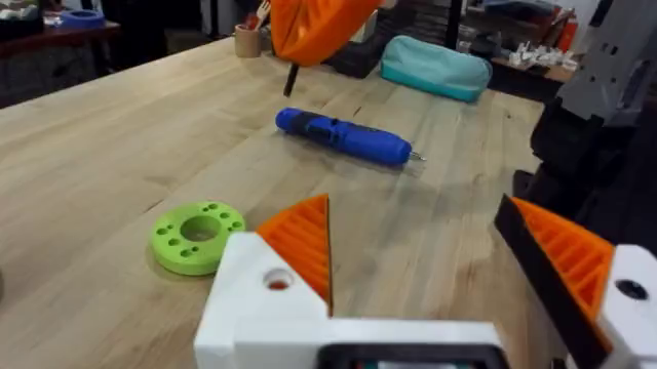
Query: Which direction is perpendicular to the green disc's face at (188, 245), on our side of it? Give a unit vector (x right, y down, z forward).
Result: [0.13, -0.81, -0.57]
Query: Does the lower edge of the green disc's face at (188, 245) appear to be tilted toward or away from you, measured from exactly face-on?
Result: toward
